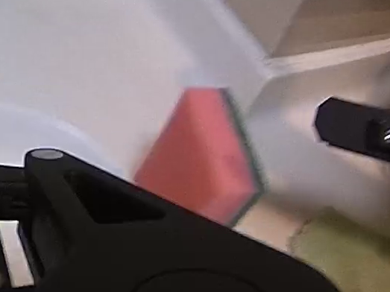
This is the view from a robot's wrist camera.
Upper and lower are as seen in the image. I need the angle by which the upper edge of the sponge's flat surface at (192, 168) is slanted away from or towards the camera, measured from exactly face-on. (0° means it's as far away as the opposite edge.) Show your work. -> Normal (right, down, forward): x=-0.75, y=0.06, z=-0.66
Result: Towards the camera by 6°
